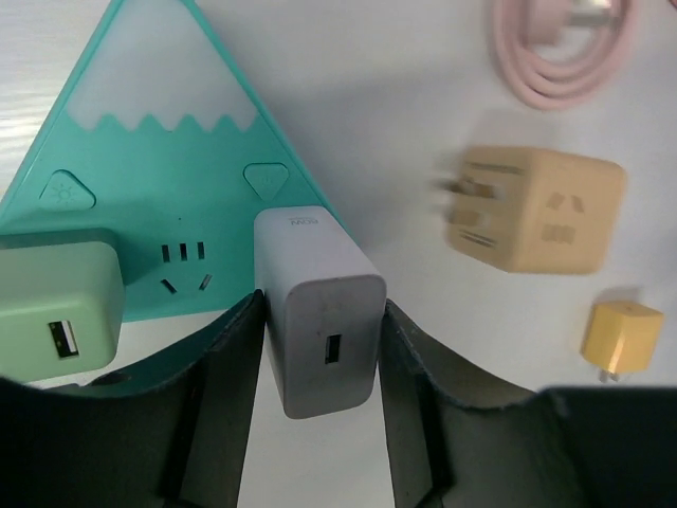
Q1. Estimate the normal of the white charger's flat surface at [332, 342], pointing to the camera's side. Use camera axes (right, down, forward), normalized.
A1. (0.27, 0.41, -0.87)

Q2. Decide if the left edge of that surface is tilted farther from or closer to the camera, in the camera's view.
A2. closer

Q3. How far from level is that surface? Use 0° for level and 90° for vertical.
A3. 9 degrees

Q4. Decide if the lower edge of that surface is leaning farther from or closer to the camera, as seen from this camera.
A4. farther

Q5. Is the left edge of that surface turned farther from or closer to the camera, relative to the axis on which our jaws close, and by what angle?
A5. closer by 16 degrees

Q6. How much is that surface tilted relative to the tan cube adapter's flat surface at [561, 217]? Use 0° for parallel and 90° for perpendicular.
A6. 10 degrees

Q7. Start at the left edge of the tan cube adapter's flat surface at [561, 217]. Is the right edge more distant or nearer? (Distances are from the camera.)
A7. more distant

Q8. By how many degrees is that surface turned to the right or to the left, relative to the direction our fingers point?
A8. right by 21 degrees

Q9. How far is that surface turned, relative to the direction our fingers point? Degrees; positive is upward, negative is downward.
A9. 35

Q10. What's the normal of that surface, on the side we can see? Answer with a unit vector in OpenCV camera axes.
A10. (0.30, 0.25, -0.92)

